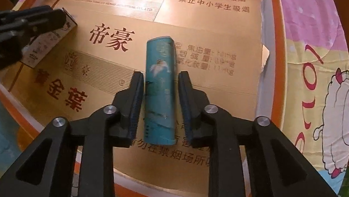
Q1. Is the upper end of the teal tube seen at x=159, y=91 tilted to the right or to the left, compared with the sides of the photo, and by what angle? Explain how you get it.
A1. Ends: upper x=160, y=36; lower x=158, y=145
Result: 1 degree right.

